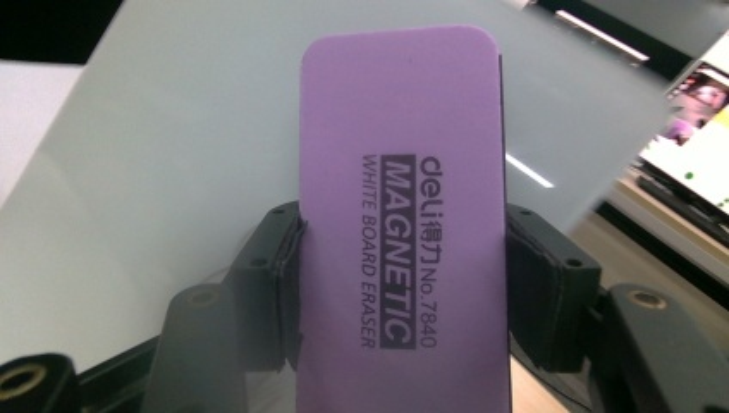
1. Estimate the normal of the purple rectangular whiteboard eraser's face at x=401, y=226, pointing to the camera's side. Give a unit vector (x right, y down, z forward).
x=-0.17, y=-0.04, z=-0.98
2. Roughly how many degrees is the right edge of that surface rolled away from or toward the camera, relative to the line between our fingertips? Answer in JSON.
{"direction": "toward", "degrees": 10}
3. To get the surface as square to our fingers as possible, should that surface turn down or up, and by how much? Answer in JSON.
{"turn": "down", "degrees": 20}
